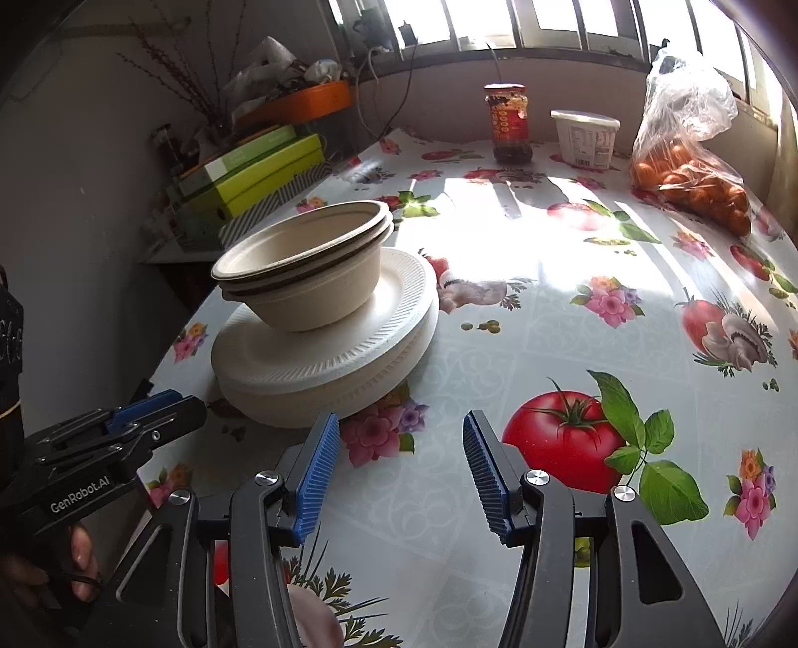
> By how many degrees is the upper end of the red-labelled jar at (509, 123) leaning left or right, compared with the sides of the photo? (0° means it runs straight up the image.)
6 degrees left
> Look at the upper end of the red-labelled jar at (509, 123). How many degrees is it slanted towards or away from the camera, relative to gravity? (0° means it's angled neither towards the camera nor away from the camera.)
0 degrees
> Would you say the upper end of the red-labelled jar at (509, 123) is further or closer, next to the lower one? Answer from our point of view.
closer
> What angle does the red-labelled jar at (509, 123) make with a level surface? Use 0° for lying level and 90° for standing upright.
88 degrees
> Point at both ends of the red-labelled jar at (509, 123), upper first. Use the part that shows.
(505, 83) and (513, 164)
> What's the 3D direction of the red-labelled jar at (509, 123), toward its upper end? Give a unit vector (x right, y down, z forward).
(-0.20, -0.69, -0.69)
